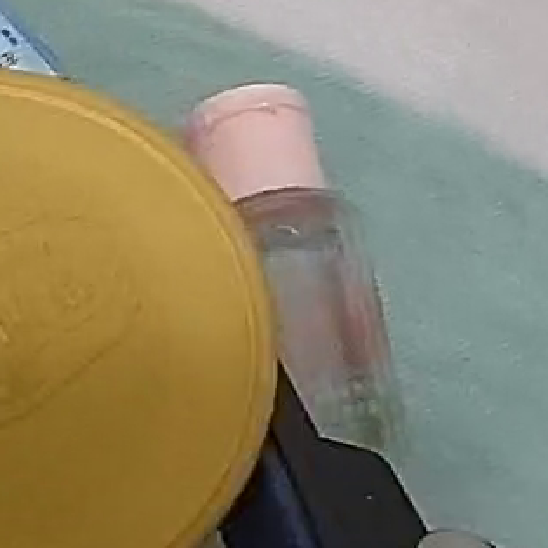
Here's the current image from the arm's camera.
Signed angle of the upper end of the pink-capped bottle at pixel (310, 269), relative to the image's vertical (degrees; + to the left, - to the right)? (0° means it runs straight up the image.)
19
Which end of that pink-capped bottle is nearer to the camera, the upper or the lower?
the lower end
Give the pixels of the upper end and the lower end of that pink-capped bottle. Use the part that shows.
(242, 83) and (371, 456)
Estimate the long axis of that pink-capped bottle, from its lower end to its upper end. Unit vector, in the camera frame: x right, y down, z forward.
(-0.33, -0.93, 0.17)
